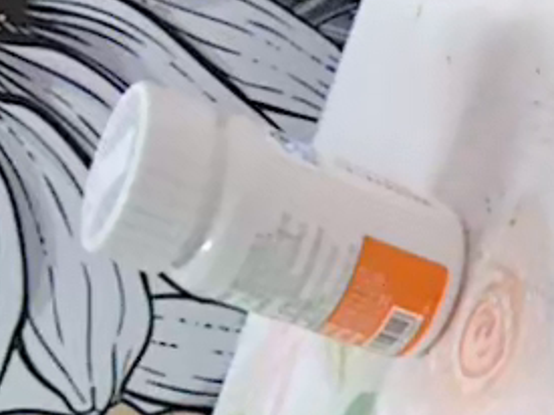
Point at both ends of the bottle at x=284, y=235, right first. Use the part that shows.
x=455, y=302 and x=92, y=159
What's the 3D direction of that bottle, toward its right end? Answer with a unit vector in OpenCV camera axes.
[0.91, 0.35, 0.22]
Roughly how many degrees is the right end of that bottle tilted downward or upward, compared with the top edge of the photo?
down by 21°
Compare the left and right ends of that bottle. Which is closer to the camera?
left
